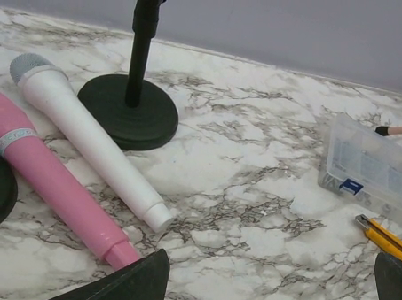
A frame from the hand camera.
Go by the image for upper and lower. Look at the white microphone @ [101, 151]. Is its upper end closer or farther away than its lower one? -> Farther away.
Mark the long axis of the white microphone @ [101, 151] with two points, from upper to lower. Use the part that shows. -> [18, 56] and [166, 226]
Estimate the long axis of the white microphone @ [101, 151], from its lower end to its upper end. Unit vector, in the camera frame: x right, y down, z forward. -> [-0.62, -0.71, 0.34]
